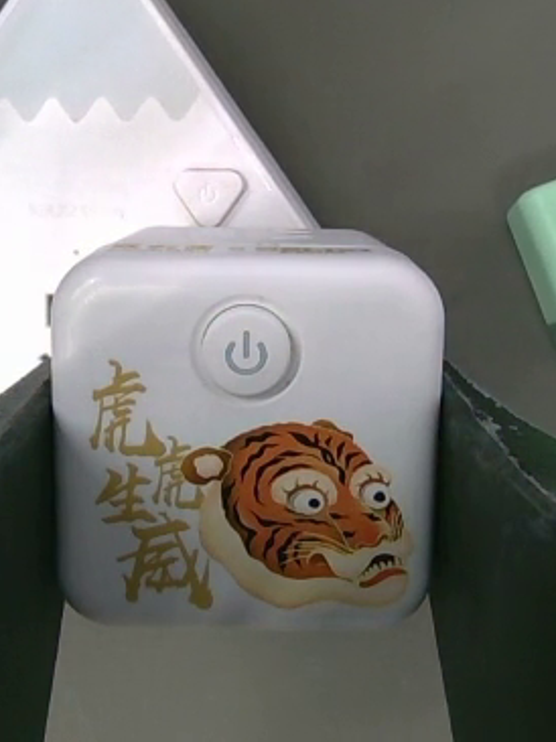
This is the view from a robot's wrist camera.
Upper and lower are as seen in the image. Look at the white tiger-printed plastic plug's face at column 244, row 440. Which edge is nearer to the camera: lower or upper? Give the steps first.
Normal (right, down, forward): x=0.01, y=0.15, z=-0.99
Result: Upper.

